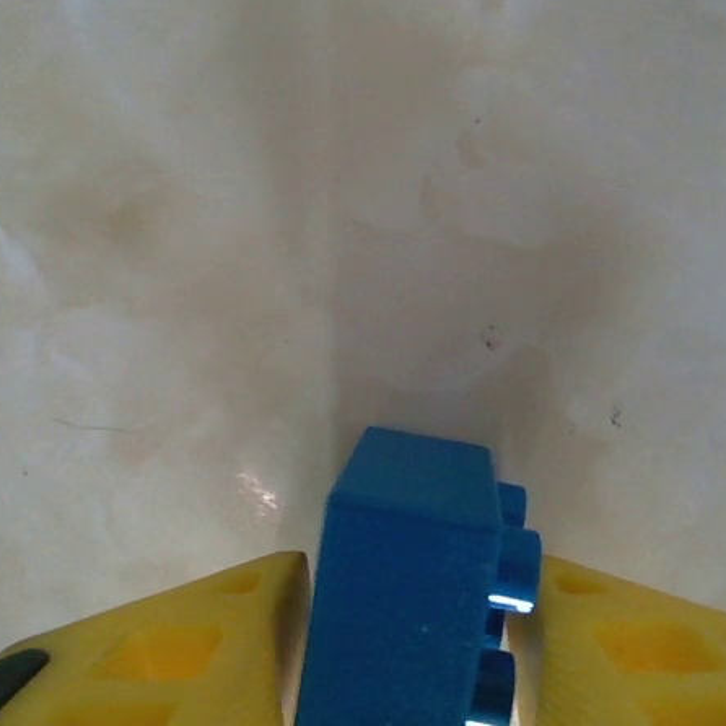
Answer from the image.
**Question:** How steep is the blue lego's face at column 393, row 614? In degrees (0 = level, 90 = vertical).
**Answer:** 3°

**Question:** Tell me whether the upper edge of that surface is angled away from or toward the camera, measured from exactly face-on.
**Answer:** toward the camera

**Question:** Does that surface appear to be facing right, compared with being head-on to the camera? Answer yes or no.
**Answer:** no

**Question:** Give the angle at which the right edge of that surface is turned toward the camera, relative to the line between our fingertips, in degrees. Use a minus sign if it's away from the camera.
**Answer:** 7

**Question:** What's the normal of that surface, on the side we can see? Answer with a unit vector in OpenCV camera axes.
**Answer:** x=-0.18, y=0.11, z=-0.98

